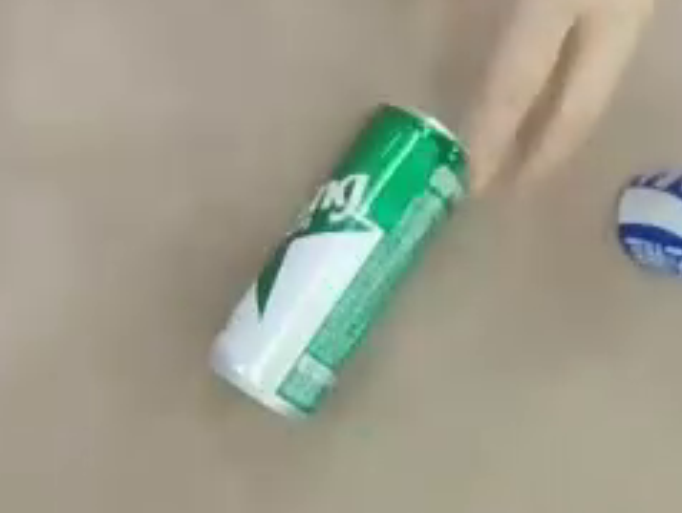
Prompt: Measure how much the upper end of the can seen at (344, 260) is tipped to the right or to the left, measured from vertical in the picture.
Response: 34 deg to the right

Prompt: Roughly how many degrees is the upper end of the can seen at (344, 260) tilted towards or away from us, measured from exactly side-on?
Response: 1 deg away from us

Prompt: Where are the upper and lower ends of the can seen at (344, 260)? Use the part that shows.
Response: (439, 124) and (252, 398)

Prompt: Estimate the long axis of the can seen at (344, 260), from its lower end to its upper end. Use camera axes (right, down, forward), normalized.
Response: x=0.55, y=-0.83, z=0.02

